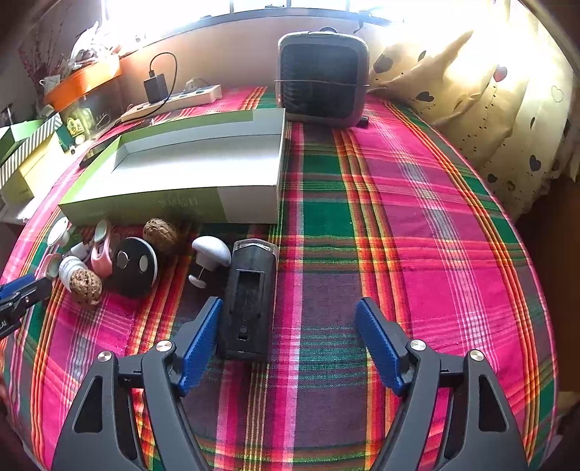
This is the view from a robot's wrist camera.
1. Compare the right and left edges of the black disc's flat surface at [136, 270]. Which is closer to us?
right
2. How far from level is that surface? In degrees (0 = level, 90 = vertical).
29 deg
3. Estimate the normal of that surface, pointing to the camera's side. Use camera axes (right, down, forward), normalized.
x=-0.11, y=-0.20, z=-0.97
